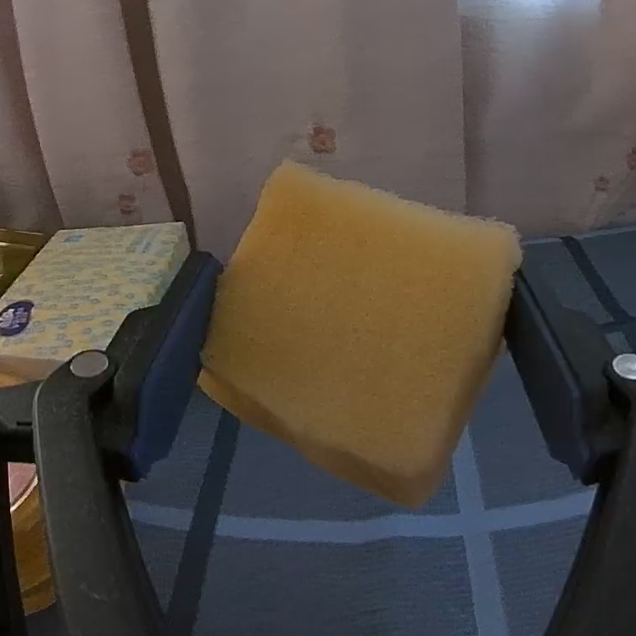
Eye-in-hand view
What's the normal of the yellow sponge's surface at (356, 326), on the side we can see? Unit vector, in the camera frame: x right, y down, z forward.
x=-0.26, y=-0.35, z=-0.90
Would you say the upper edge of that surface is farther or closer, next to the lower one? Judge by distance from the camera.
farther
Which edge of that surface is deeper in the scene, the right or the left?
left
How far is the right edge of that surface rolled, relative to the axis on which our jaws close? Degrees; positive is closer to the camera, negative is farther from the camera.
12
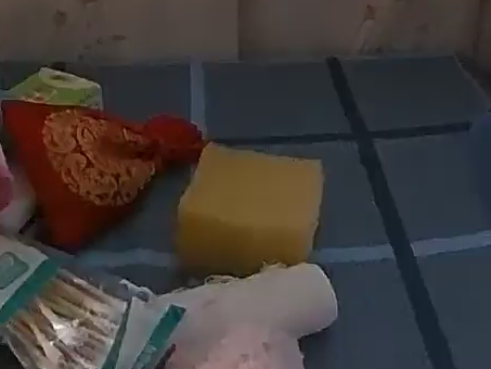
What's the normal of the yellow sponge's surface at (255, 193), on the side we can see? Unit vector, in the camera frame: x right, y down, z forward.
x=0.02, y=-0.76, z=-0.65
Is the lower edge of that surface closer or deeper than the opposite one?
closer
